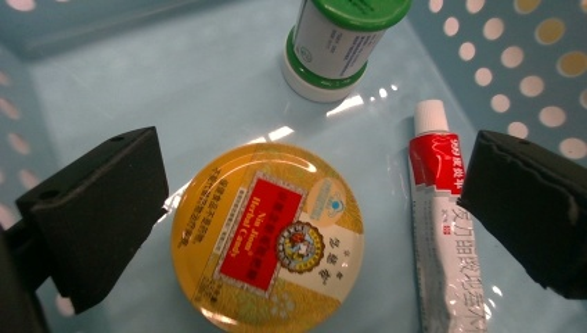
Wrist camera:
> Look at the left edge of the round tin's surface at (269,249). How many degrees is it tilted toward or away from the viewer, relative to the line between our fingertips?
8° toward the viewer.
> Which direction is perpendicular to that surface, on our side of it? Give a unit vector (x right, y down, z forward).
(0.14, -0.22, -0.97)
